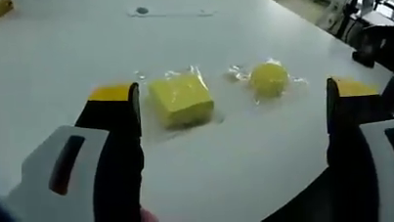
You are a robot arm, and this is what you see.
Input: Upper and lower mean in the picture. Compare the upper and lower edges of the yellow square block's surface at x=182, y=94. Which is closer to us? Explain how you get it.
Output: Normal (right, down, forward): [0.14, -0.63, -0.77]
Result: Lower.
